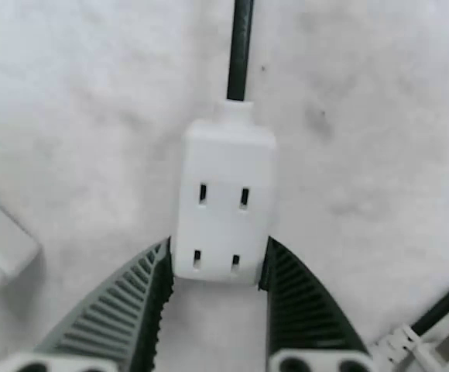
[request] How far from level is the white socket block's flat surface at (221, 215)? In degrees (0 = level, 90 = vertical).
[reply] 2 degrees
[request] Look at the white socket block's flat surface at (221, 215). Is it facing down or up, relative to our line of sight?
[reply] Down
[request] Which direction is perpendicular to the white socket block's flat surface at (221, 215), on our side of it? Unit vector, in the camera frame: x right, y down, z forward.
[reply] [-0.02, 0.33, -0.95]
